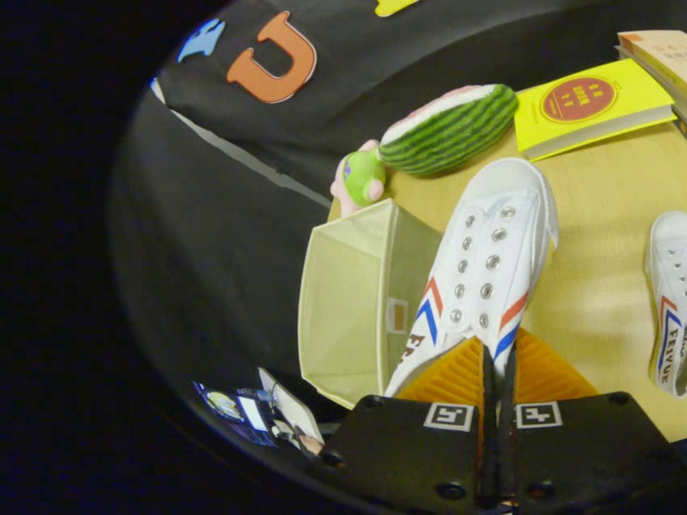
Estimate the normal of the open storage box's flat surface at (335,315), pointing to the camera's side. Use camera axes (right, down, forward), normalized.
x=0.45, y=-0.14, z=-0.88

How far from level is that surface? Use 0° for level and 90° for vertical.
82 deg

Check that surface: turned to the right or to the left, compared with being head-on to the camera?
Right

